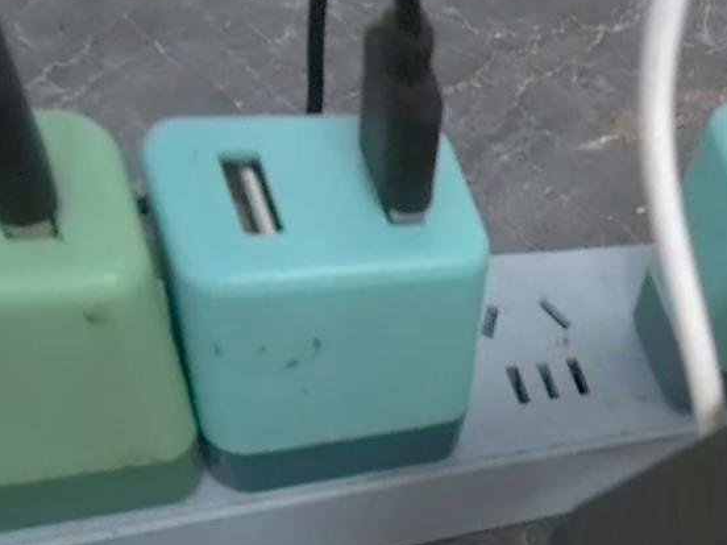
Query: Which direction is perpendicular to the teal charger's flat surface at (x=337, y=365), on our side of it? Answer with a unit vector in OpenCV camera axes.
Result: (0.25, 0.70, -0.67)
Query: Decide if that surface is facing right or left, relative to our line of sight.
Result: Right.
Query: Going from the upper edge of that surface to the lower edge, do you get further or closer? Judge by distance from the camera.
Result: Further.
